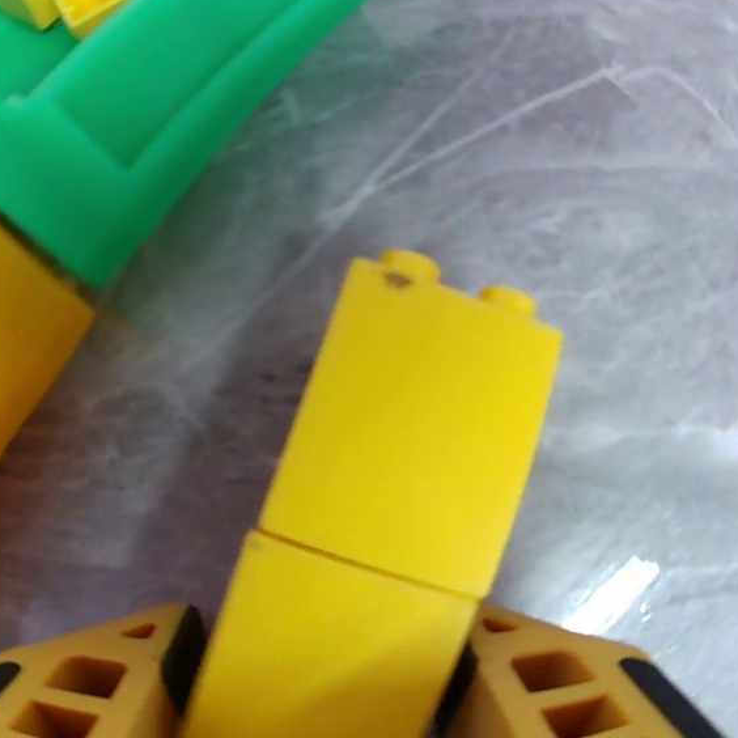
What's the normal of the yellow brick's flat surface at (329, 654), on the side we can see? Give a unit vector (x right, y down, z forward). [0.08, -0.16, -0.98]
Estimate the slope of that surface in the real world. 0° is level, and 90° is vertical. 1°
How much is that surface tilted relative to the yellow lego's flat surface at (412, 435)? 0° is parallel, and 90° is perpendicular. 0°
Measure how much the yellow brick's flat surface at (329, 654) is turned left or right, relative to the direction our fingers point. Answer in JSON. {"direction": "left", "degrees": 1}
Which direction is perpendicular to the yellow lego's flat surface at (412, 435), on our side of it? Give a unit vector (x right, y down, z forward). [0.07, -0.16, -0.98]
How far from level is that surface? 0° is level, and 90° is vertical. 1°
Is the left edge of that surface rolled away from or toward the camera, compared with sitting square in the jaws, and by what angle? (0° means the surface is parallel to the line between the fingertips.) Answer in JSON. {"direction": "away", "degrees": 1}
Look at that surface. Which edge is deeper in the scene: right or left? right
